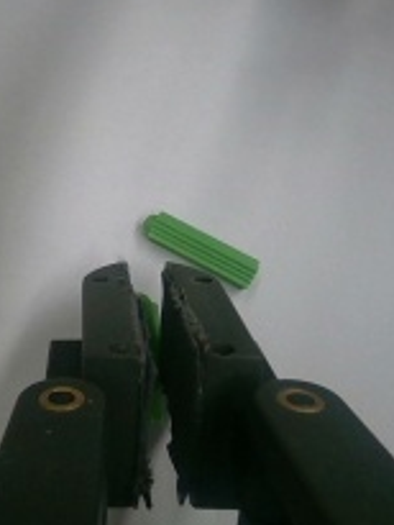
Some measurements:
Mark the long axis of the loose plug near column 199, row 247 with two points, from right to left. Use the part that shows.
column 256, row 277 and column 144, row 218
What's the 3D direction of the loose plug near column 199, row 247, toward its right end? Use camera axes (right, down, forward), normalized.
x=0.88, y=0.47, z=0.06
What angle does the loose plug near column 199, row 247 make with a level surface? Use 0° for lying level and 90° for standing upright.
0 degrees
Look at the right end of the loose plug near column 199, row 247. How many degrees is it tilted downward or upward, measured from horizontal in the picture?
28 degrees downward
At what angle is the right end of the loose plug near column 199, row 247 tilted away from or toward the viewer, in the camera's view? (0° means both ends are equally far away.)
3 degrees away from the viewer
